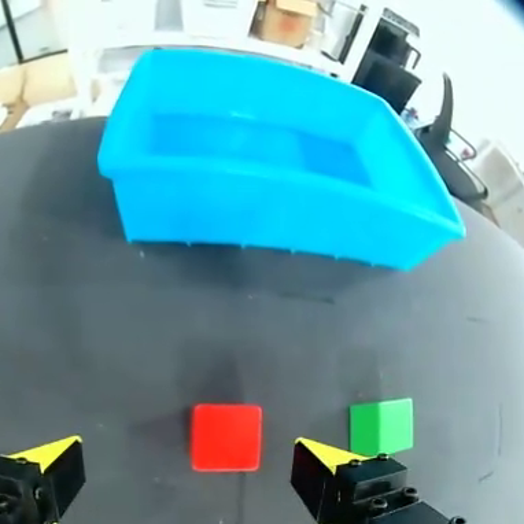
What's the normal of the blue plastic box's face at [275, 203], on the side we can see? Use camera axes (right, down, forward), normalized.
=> [0.06, 0.90, -0.43]
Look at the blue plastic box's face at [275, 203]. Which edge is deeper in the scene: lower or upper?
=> the lower edge
